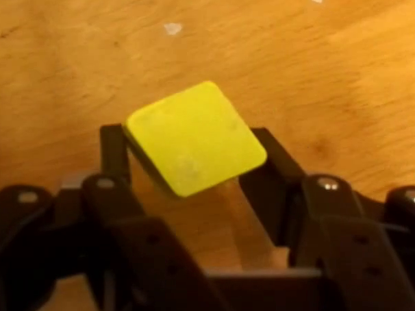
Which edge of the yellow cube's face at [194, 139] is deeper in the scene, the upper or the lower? Upper
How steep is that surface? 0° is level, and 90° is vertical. 14 deg
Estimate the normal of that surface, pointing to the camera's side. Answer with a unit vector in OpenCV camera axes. (0.12, -0.34, -0.93)
